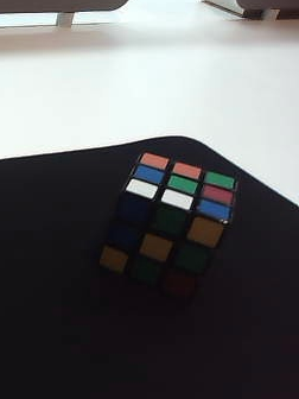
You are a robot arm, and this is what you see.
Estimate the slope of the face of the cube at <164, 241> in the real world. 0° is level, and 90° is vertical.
89 deg

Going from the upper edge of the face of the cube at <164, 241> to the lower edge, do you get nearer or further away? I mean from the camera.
further away

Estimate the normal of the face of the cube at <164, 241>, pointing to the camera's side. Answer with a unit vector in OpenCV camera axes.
(-0.20, 0.43, -0.88)

